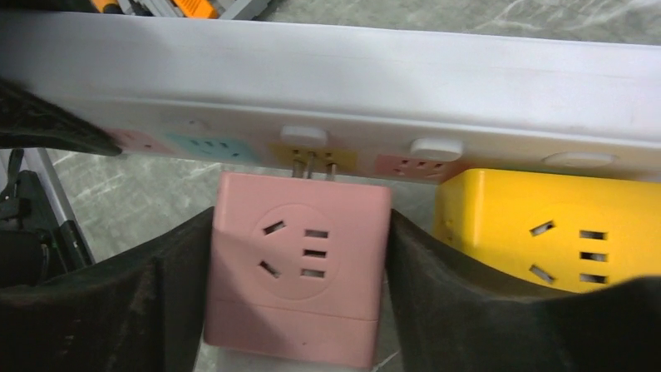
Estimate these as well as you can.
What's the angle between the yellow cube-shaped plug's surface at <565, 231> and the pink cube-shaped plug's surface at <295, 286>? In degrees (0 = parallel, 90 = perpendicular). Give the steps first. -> Normal (right, down, forward): [-0.11, -0.12, -0.99]
Other normal: [-0.05, -0.02, -1.00]
Result: 7 deg
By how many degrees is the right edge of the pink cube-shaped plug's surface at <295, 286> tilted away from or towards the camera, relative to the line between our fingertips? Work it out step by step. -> Normal (right, down, forward): [-0.05, -0.02, -1.00]
Line between the fingertips: [1.00, 0.00, 0.04]
Result: 5 deg towards the camera
